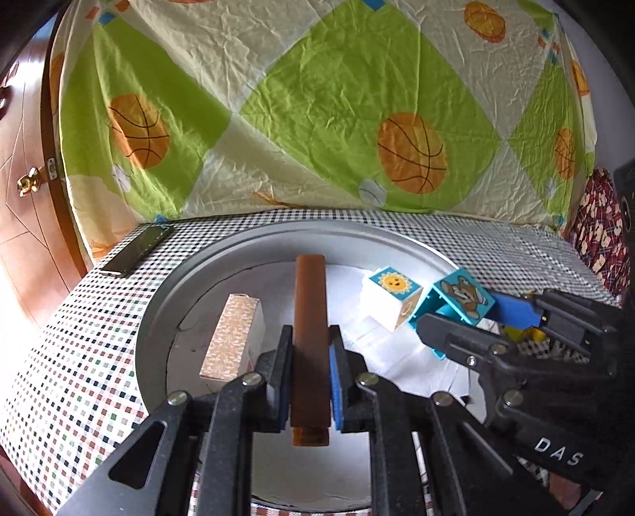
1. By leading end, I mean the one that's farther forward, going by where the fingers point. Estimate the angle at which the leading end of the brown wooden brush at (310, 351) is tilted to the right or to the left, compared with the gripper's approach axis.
1 degree to the right
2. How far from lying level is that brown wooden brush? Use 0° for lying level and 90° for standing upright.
16 degrees
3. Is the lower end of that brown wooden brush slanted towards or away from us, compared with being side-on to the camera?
towards us
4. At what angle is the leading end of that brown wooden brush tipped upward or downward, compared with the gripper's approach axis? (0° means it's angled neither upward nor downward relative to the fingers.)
36 degrees upward
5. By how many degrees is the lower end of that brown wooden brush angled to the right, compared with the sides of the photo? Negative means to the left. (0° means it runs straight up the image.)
-1
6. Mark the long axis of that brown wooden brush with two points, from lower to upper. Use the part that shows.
(309, 446) and (311, 254)
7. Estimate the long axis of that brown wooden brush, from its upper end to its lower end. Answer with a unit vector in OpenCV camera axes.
(0.01, 0.75, -0.66)
